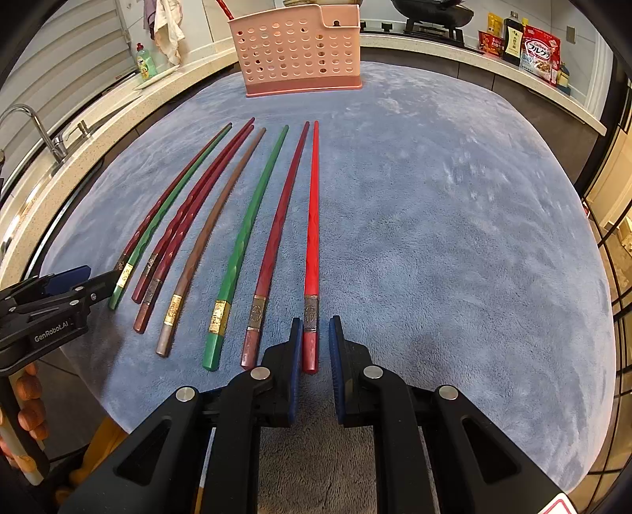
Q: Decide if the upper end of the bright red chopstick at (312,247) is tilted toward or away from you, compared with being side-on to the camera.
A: away
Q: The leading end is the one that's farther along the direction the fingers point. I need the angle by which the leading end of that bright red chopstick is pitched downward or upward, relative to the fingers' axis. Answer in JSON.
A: {"direction": "up", "degrees": 44}
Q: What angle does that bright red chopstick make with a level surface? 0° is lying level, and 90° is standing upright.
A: 0°
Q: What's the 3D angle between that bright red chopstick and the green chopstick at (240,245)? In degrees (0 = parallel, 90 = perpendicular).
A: 5°
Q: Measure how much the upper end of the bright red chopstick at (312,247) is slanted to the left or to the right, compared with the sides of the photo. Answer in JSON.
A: {"direction": "right", "degrees": 2}
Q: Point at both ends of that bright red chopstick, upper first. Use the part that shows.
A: (316,120) and (309,373)
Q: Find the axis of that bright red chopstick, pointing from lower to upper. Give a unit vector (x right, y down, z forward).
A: (0.01, -0.84, 0.55)
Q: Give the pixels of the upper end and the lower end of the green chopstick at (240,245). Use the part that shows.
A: (287,125) and (208,370)
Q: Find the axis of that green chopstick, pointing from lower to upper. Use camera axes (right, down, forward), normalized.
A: (0.10, -0.83, 0.54)
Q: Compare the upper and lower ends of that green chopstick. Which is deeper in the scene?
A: upper
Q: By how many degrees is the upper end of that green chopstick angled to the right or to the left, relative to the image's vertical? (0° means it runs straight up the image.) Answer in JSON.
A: {"direction": "right", "degrees": 18}
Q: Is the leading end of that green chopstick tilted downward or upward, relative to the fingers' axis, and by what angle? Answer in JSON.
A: {"direction": "up", "degrees": 44}
